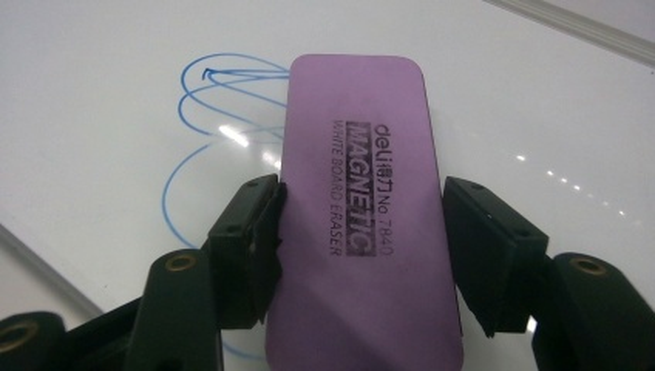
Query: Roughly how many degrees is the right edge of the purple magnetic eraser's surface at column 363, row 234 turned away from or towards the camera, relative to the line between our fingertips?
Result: 0°.
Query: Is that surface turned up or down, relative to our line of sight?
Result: Up.
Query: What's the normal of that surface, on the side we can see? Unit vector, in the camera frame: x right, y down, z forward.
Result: x=0.01, y=-0.40, z=-0.92
